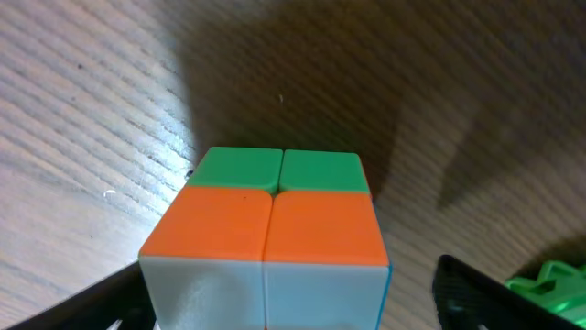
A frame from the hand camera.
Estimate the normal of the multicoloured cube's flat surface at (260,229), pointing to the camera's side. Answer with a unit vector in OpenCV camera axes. [-0.02, -0.83, -0.55]
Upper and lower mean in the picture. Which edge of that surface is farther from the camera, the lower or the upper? the upper edge
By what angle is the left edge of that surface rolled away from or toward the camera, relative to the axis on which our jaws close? 1 degree away from the camera
